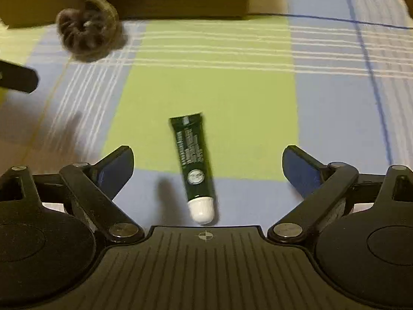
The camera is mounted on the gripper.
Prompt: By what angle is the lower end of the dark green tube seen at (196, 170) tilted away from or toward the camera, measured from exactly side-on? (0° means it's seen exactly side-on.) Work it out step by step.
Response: Ends: lower (206, 224); upper (187, 115)
Axis, upper to lower (right, down, forward): x=0.17, y=0.86, z=-0.47
Result: toward the camera by 27 deg

